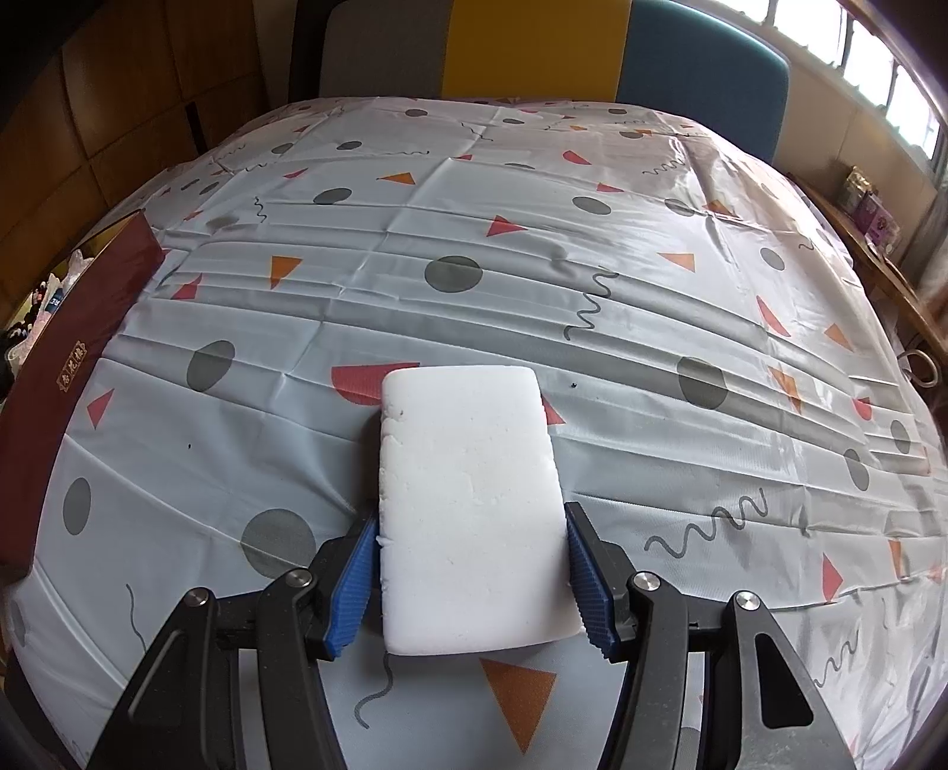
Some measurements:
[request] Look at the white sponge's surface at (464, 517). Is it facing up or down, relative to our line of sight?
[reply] Up
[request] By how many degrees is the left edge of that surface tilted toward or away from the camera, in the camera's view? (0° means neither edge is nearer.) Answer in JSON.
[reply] {"direction": "toward", "degrees": 2}
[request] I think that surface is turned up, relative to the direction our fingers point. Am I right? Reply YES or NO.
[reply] YES
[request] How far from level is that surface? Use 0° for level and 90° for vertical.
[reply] 2°
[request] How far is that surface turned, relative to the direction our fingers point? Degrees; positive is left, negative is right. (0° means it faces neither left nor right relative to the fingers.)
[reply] -4
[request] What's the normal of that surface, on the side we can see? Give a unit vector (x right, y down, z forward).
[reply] x=0.06, y=-0.54, z=-0.84
